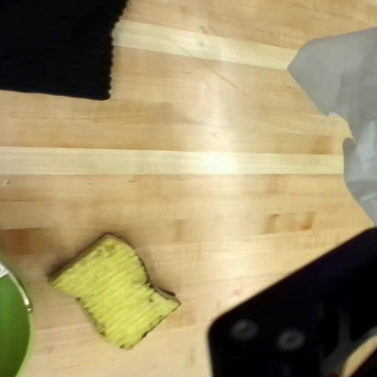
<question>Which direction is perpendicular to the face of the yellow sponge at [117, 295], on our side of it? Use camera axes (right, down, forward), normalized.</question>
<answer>[0.18, 0.19, -0.96]</answer>
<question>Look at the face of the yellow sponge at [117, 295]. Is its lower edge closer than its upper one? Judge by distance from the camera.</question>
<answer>no</answer>
